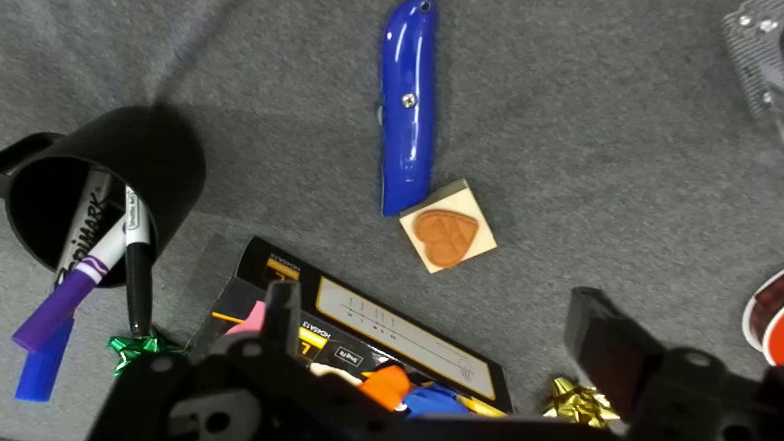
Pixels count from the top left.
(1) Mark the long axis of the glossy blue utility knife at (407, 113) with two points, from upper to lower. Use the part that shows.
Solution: (408, 0) and (406, 215)
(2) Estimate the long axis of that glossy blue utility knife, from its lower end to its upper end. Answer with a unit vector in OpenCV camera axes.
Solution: [-0.01, -0.87, -0.49]
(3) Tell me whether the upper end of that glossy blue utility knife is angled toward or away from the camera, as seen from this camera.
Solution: toward
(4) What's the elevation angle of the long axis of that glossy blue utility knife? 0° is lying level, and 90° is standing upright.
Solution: 1°
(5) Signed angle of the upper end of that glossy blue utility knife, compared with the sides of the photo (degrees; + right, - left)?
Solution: 1
